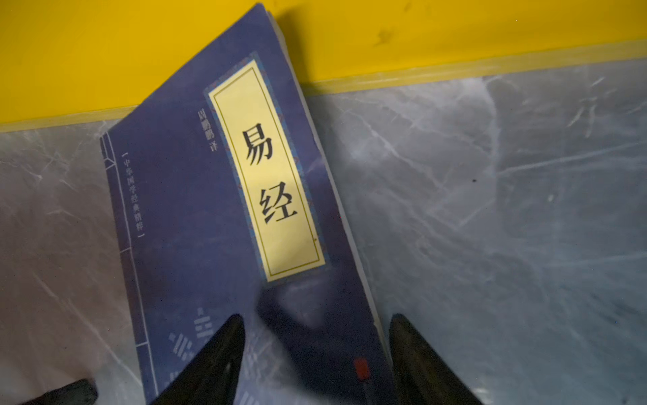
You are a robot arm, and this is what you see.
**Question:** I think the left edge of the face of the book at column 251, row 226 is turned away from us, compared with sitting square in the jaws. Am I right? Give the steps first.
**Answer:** Normal (right, down, forward): [-0.28, 0.03, -0.96]
Line between the fingertips: [1.00, 0.00, 0.04]
Result: yes

